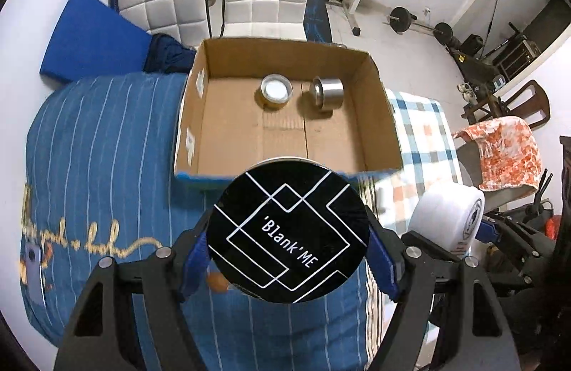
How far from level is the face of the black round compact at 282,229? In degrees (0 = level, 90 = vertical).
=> 22°
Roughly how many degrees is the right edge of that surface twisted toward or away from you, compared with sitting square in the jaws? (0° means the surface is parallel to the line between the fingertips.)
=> away by 3°
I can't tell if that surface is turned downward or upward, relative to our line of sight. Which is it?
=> down
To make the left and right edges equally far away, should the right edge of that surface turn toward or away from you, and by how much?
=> turn it toward me by 3°
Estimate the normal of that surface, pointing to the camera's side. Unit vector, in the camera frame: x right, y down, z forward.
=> (0.06, 0.18, -0.98)
